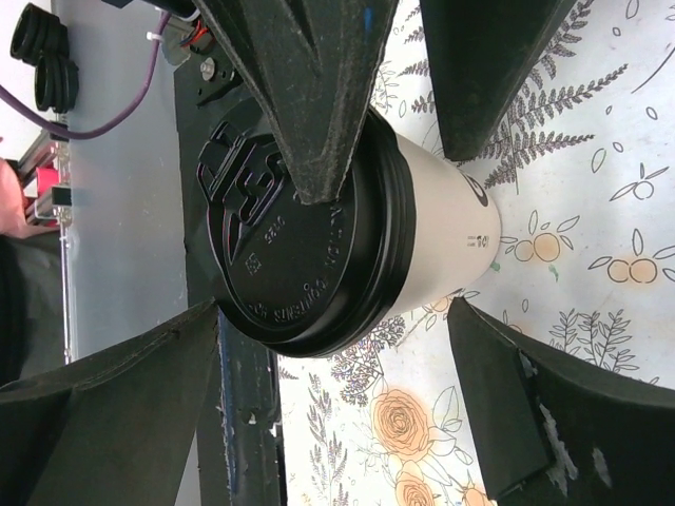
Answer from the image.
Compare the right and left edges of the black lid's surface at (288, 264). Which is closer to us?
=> The right edge.
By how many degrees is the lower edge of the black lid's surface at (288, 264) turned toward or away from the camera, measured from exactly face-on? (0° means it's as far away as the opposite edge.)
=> Away from the camera by 2°.
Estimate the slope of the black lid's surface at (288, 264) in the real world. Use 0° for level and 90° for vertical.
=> 1°.
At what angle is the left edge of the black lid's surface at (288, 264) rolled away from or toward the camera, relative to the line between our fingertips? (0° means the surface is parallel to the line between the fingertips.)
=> Away from the camera by 43°.
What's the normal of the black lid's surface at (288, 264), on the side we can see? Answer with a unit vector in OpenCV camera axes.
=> x=-0.68, y=0.00, z=-0.73
